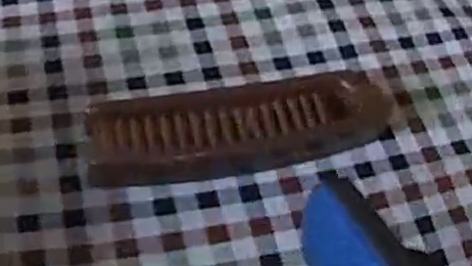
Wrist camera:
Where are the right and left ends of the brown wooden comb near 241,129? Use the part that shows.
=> 394,101 and 86,150
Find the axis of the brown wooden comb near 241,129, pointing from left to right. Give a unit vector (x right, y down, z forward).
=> (0.95, -0.14, 0.27)
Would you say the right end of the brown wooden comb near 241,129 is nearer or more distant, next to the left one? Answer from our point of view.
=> more distant
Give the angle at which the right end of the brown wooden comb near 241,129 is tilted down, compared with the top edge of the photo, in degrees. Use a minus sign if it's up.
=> -9
